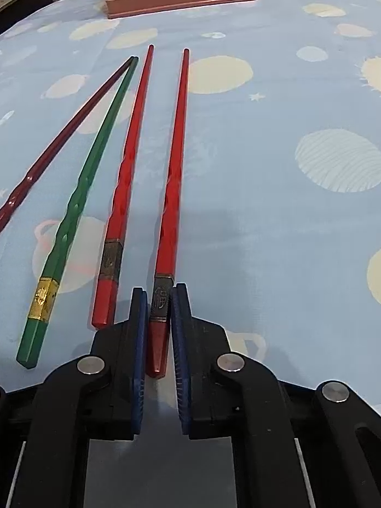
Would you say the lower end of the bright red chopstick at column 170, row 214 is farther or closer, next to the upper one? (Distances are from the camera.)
closer
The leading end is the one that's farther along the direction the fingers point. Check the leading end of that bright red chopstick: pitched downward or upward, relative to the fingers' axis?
up
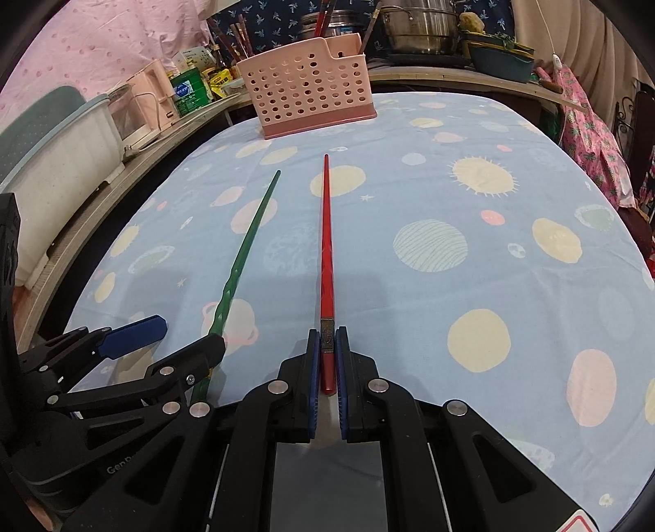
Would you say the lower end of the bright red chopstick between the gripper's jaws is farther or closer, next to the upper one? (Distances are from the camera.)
closer
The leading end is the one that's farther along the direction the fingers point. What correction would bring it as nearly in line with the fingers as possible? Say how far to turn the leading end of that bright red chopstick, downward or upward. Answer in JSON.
{"turn": "down", "degrees": 35}
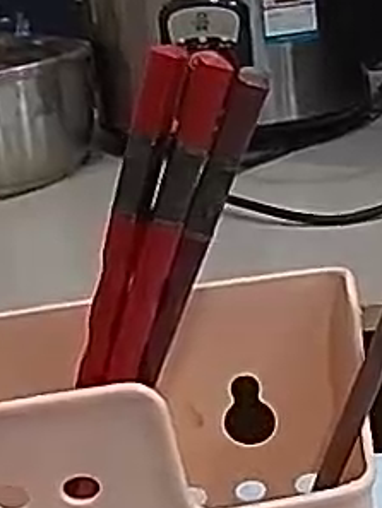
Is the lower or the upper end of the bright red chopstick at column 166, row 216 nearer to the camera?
upper
